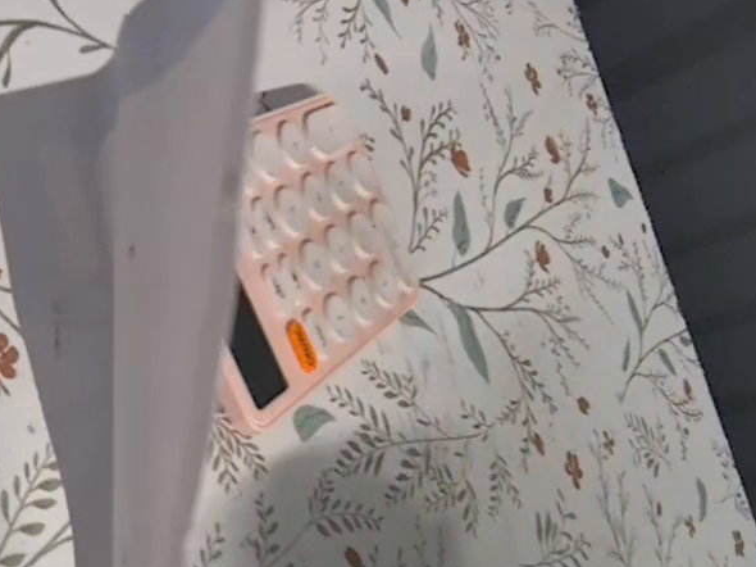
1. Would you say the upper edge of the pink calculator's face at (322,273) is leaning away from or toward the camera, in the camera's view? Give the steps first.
Normal (right, down, forward): [0.82, -0.33, -0.47]
Result: Away
